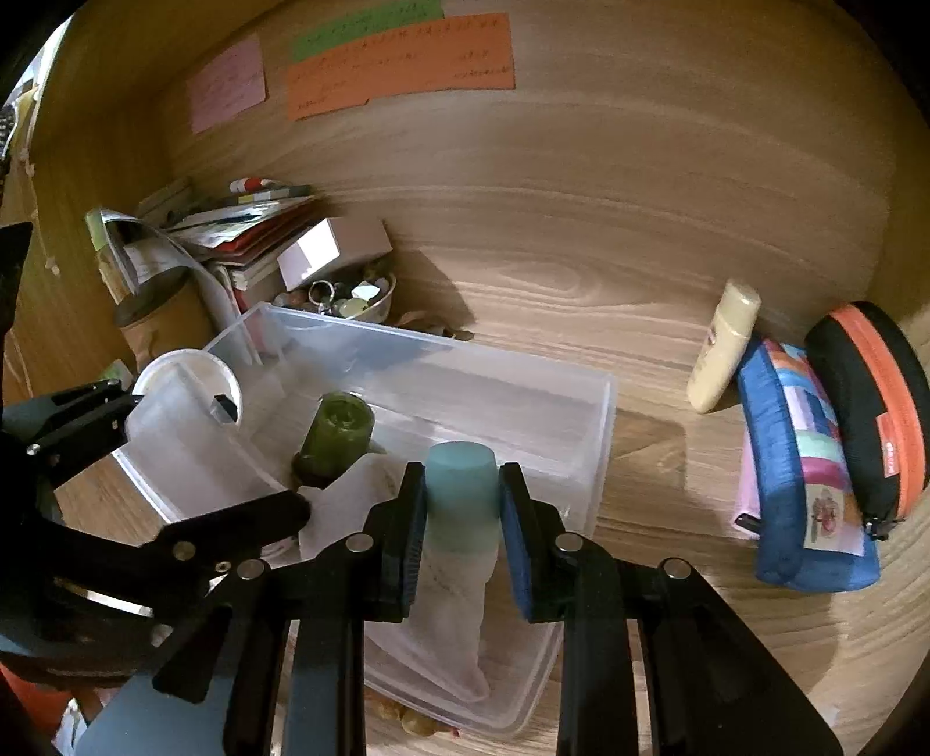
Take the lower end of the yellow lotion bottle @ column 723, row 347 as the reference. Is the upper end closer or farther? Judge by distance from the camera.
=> closer
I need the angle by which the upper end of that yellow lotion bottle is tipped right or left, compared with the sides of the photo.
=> 21 degrees right
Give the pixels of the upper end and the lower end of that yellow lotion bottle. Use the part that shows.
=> column 745, row 283 and column 696, row 410
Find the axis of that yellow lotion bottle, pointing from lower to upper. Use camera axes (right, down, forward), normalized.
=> x=-0.08, y=-0.75, z=-0.65
